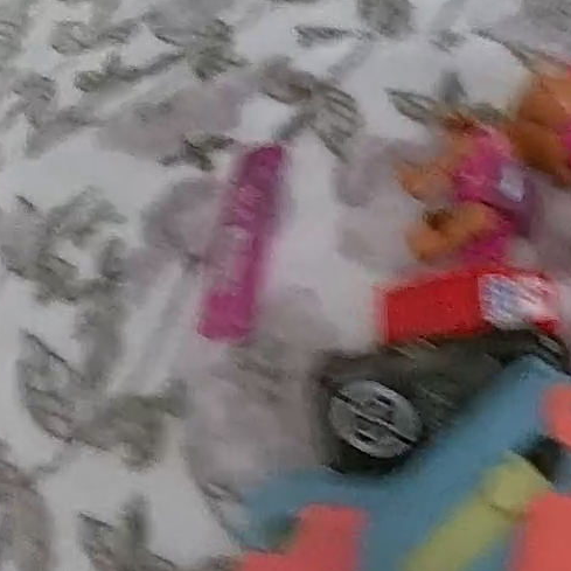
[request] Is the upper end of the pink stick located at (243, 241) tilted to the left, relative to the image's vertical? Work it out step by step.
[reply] Ends: upper (266, 141); lower (225, 342)
Result: no
